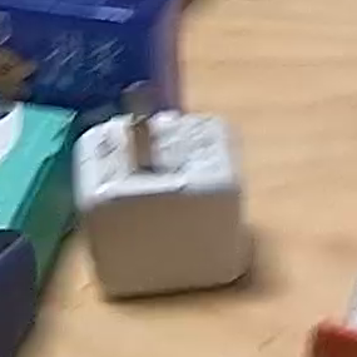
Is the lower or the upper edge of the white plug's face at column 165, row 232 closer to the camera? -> upper
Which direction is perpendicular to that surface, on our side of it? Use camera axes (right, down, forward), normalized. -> (0.05, 0.66, -0.75)
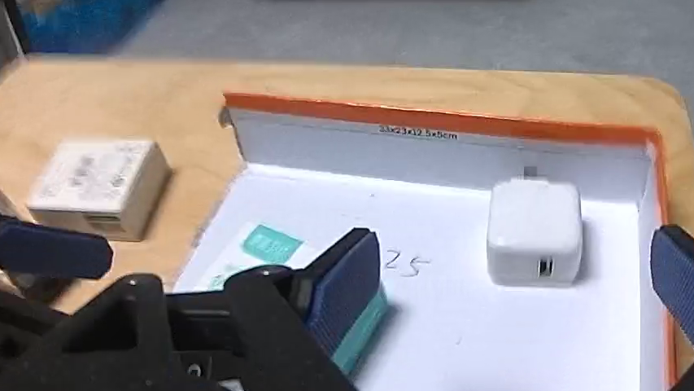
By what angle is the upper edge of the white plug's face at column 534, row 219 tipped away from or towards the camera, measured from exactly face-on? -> 37 deg away
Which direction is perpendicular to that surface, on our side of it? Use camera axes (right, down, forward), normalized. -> (-0.17, -0.63, -0.76)
